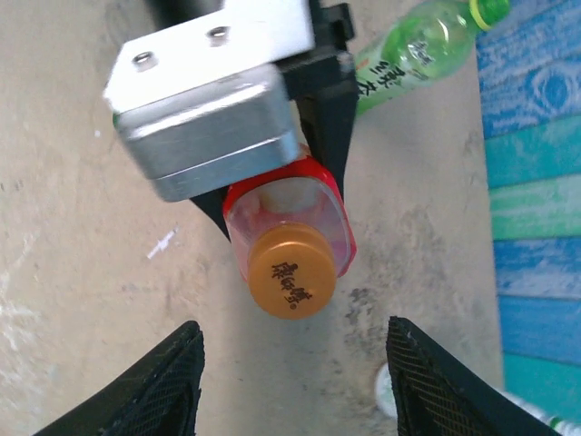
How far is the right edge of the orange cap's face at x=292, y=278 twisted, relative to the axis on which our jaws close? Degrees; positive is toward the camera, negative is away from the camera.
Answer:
-5
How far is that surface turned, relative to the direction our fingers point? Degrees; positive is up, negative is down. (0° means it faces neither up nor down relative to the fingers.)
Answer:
5
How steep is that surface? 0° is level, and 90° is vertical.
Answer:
40°.
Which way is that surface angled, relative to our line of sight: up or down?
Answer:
Down.
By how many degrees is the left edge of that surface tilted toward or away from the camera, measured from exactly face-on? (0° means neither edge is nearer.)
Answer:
Toward by 5°.
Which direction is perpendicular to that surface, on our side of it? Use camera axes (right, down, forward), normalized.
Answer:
x=0.07, y=0.38, z=-0.92
